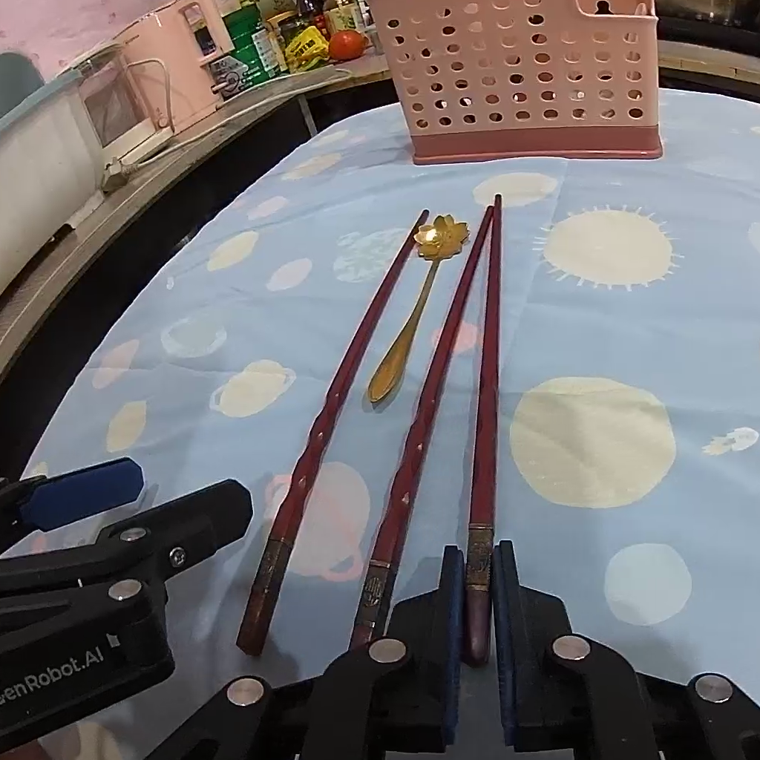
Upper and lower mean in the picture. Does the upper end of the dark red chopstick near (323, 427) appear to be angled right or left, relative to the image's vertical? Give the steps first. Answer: Ends: upper (427, 210); lower (246, 653)
Result: Right
